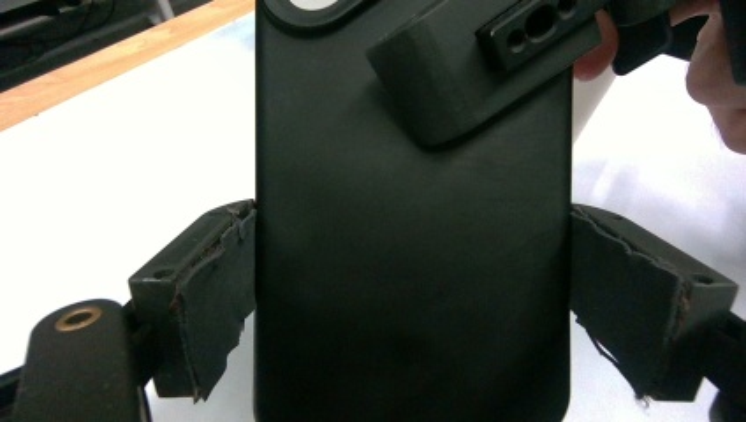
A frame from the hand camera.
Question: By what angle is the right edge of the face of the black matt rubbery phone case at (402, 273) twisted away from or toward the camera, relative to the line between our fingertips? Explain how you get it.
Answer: Normal (right, down, forward): (0.03, -0.05, -1.00)
Line between the fingertips: (1.00, 0.01, 0.00)
Result: Away by 2 degrees.

